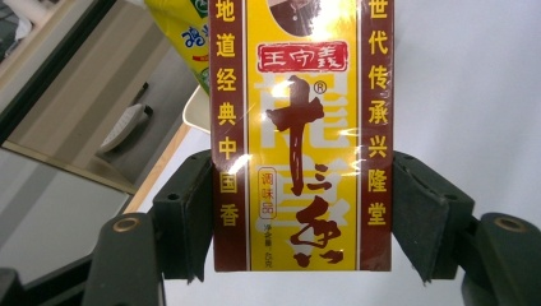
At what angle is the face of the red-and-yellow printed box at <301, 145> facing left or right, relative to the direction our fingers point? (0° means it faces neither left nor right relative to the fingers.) 1 degree left
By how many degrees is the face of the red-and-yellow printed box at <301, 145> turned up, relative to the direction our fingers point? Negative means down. 13
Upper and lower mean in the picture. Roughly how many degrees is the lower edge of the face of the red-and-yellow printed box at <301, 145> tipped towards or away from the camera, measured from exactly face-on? 3 degrees away
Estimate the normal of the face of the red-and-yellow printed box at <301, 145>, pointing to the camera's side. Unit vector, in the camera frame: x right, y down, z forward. x=-0.02, y=0.08, z=-1.00
